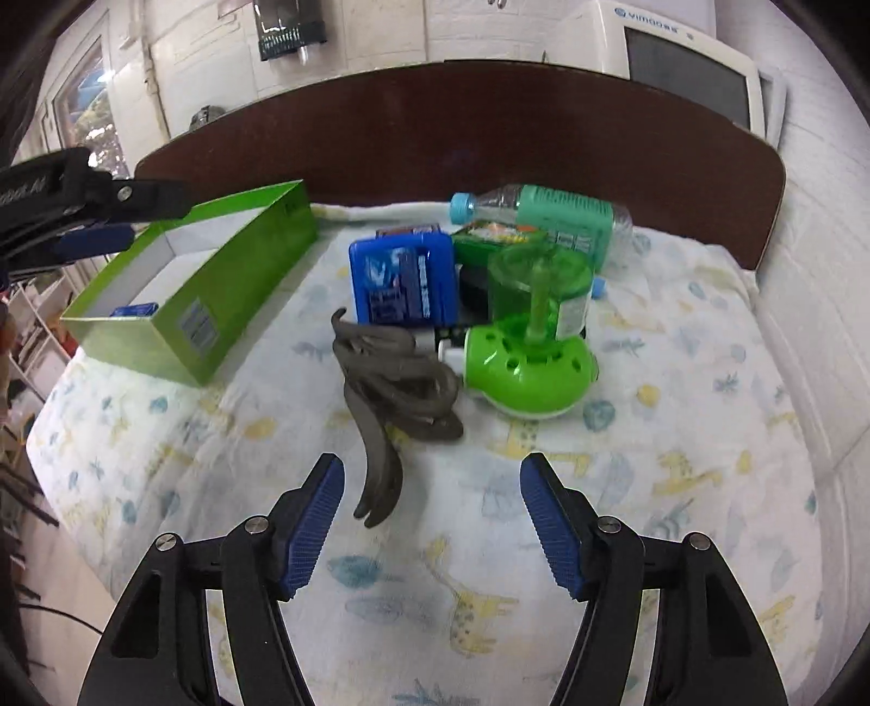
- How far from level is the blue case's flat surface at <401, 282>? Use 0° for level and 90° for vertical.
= 61 degrees
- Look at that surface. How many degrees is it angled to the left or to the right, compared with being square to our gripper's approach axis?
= 1 degree to the left
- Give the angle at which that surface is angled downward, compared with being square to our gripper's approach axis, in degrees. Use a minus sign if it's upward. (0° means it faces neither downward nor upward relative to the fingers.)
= 6
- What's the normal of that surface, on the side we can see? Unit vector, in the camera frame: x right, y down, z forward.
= x=-0.02, y=0.30, z=-0.95
